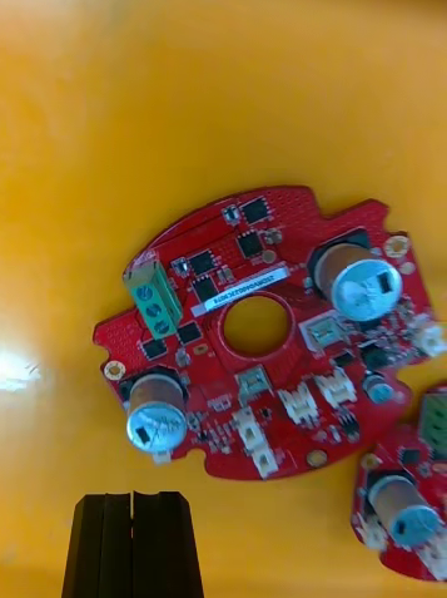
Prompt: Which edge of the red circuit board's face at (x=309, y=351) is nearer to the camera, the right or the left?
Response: left

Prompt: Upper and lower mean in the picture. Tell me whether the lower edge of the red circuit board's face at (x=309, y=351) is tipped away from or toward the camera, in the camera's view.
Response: away

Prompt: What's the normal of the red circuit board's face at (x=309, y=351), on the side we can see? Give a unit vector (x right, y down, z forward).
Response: x=0.11, y=0.40, z=-0.91

